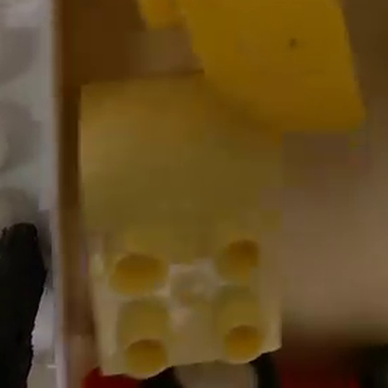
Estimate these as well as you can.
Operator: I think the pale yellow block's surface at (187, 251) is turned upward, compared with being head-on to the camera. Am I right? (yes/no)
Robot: No.
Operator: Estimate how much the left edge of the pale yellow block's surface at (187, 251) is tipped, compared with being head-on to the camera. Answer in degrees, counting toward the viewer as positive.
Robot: 4
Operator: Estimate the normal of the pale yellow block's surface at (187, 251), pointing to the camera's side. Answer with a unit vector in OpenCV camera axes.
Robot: x=0.07, y=0.44, z=-0.90
